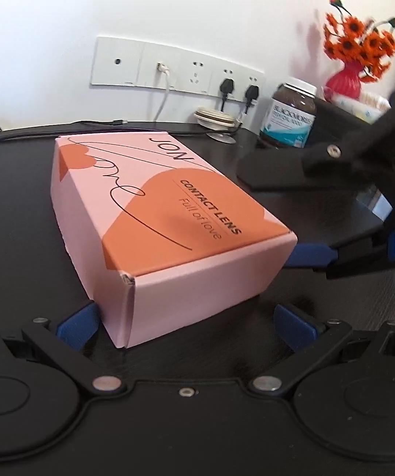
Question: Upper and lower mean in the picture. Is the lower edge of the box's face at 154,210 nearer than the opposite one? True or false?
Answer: True.

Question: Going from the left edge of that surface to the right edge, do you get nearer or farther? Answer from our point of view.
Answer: Farther.

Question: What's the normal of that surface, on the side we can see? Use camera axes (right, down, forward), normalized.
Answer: x=0.25, y=-0.75, z=-0.62

